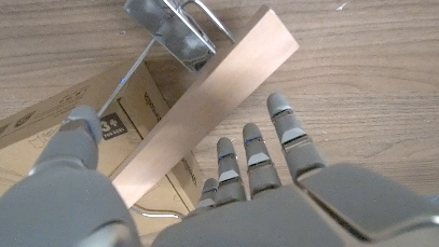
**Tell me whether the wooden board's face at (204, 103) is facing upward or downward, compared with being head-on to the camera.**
Down.

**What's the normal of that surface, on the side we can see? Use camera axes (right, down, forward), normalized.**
x=0.10, y=0.54, z=-0.84

